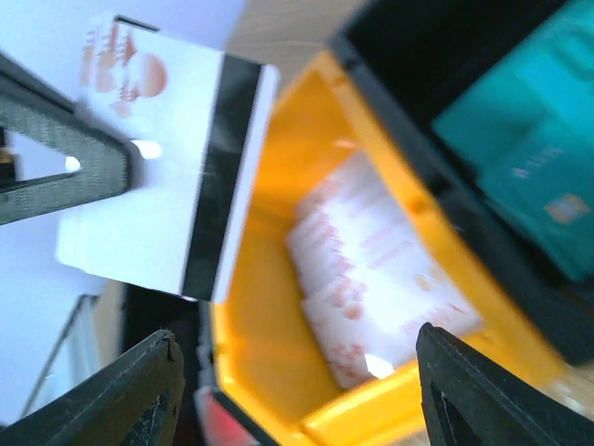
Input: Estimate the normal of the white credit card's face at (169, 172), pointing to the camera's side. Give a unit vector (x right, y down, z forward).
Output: x=-0.05, y=0.26, z=-0.96
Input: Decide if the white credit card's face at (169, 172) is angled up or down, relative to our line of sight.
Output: down
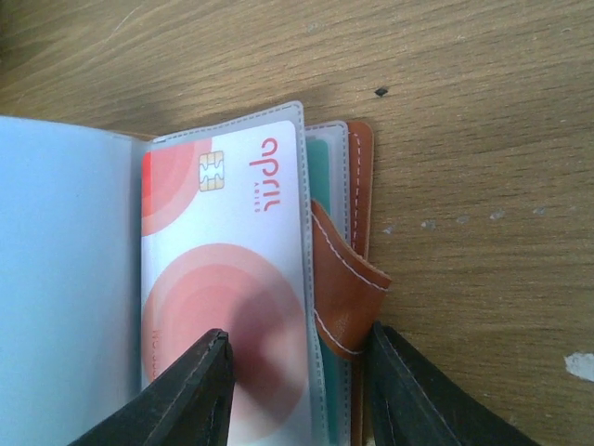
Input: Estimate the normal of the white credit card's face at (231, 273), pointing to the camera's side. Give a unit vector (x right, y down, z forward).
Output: x=-0.43, y=-0.07, z=-0.90
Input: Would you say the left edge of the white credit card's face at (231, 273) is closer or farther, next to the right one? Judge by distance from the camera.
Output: farther
